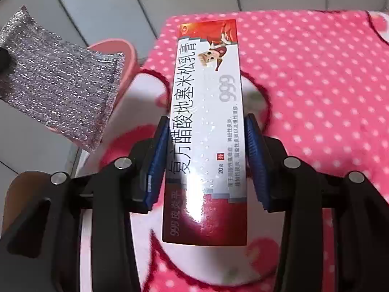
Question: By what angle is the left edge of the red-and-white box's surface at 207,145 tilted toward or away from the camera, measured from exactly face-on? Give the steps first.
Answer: Normal (right, down, forward): (-0.20, -0.24, -0.95)
Result: 8° away from the camera

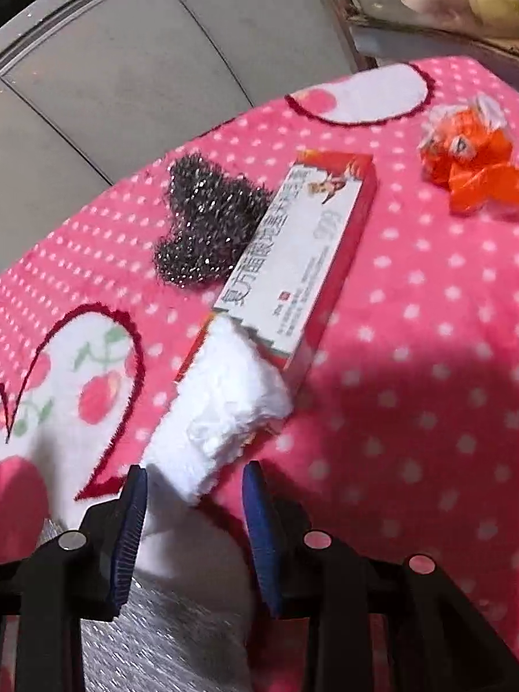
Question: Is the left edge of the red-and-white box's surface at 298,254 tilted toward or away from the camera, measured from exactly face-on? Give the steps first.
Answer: Normal (right, down, forward): (-0.31, -0.43, -0.85)
Result: Away from the camera

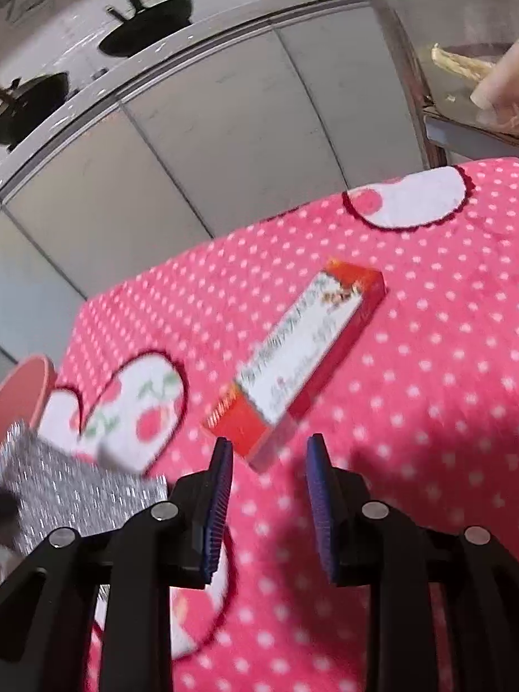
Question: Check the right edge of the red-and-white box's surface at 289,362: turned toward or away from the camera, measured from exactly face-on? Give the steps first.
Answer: Normal (right, down, forward): (-0.41, -0.56, -0.72)
Result: Toward the camera

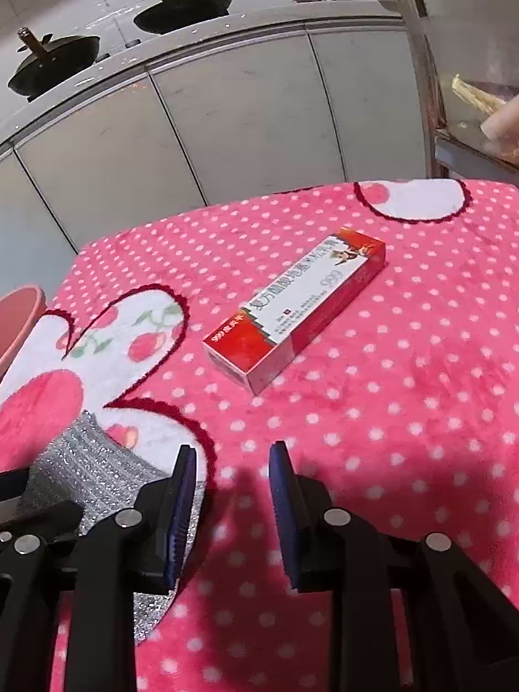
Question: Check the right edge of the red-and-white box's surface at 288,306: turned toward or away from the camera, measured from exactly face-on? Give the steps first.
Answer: Normal (right, down, forward): (-0.22, -0.61, -0.76)
Result: Toward the camera

